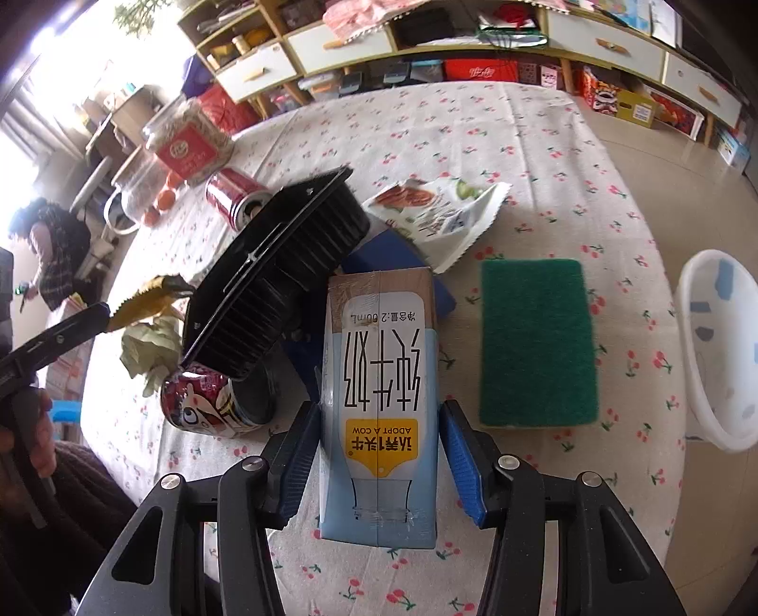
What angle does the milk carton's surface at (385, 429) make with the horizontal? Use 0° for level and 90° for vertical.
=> 7 deg
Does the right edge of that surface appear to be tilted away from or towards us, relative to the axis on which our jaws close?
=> towards
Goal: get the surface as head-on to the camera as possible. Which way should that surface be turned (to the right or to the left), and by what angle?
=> turn it right by 10 deg
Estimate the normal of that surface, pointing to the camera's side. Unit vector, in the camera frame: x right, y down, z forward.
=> (-0.19, -0.34, -0.92)
